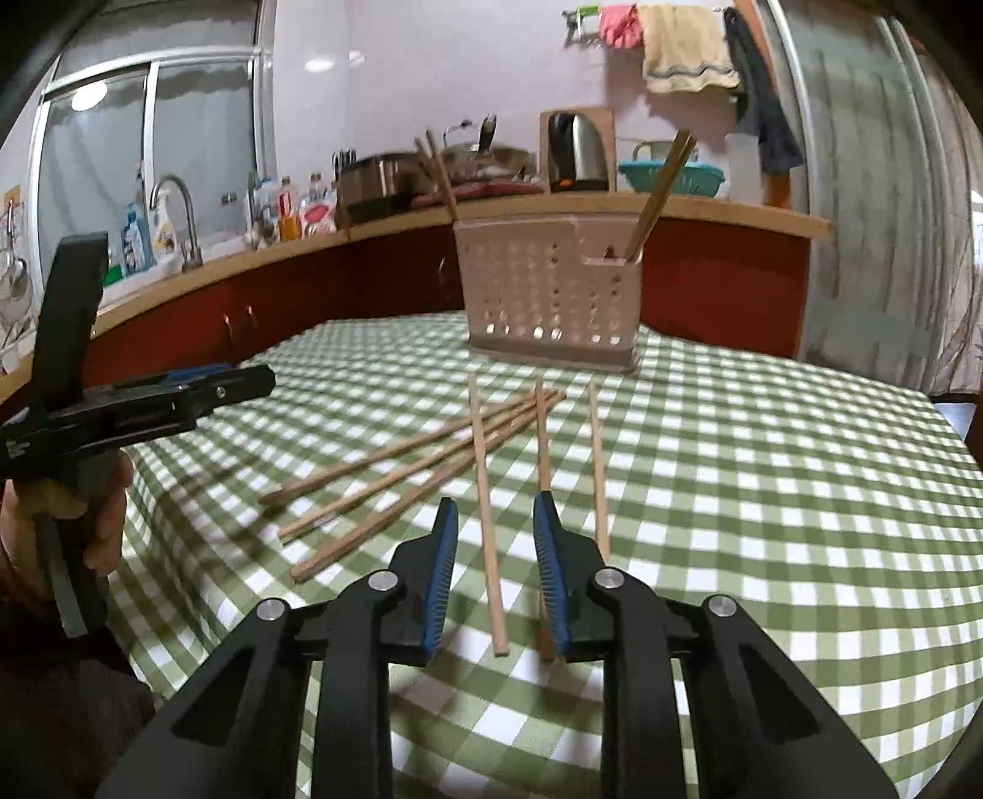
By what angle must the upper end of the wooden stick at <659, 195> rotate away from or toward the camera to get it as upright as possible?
turn it away from the camera by 25 deg
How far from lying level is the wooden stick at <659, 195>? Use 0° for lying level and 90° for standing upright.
55 deg
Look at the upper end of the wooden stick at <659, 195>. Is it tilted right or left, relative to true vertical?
right
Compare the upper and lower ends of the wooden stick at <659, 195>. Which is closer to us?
upper
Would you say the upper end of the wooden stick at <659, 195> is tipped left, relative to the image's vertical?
no
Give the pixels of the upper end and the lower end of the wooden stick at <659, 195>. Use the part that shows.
<689, 131> and <626, 260>
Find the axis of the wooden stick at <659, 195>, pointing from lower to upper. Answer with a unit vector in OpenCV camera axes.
[0.15, -0.51, -0.85]
